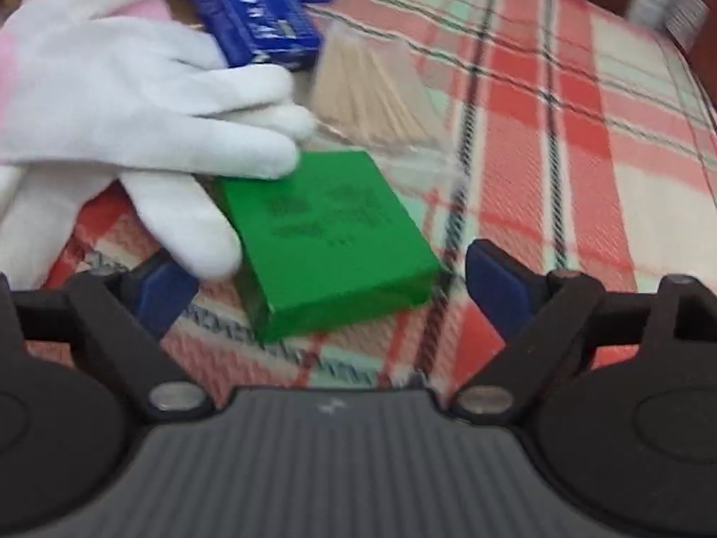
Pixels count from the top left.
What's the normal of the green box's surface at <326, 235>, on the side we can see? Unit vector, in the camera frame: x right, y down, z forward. x=0.23, y=-0.52, z=-0.82
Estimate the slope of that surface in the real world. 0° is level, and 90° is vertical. 4 degrees
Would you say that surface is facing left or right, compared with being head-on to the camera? right
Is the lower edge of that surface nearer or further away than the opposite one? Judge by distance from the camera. nearer
